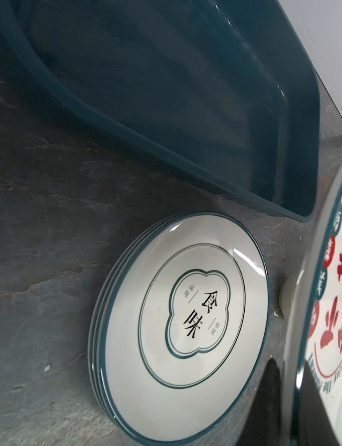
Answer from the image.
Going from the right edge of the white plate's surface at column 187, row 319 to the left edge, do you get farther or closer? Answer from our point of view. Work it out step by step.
Normal (right, down, forward): x=0.55, y=-0.04, z=-0.83
Result: closer
